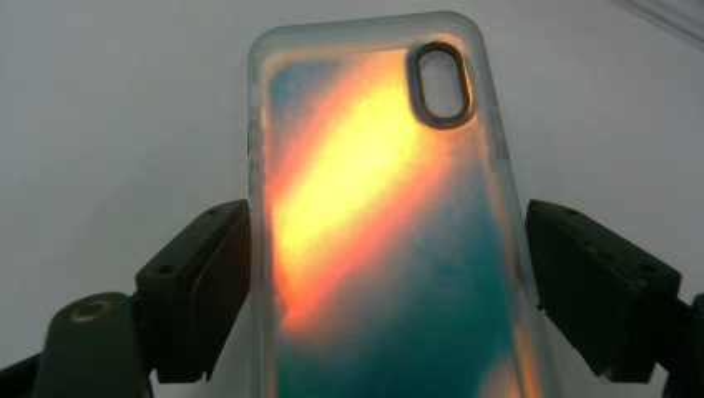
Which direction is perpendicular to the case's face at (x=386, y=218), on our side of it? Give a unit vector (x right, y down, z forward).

(-0.03, -0.28, -0.96)

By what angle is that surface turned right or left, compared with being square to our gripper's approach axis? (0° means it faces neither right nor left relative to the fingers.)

2° left.

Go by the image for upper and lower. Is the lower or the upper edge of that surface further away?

Upper.

